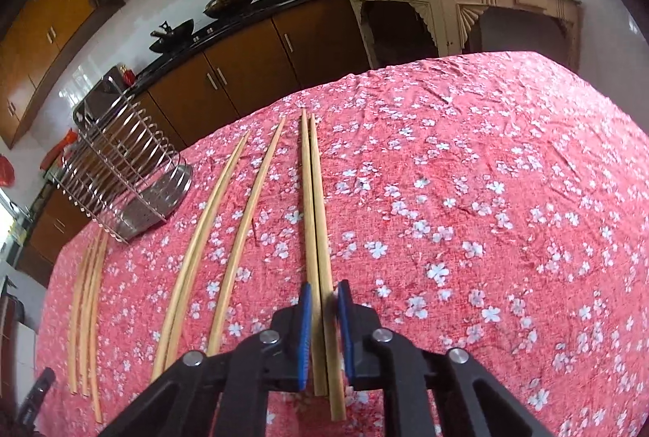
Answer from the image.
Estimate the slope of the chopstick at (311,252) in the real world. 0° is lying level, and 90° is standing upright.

0 degrees

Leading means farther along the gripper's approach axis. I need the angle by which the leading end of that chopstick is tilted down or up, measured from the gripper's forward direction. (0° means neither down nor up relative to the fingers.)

Up by 38 degrees

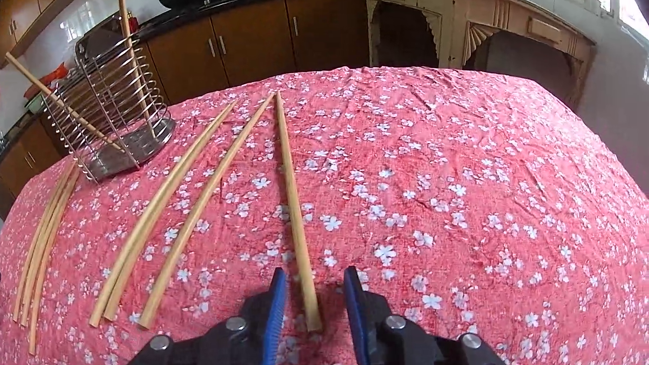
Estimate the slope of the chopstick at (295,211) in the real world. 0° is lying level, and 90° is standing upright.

0 degrees

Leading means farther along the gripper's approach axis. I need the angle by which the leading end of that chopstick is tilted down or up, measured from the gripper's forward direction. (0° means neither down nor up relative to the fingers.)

Up by 35 degrees

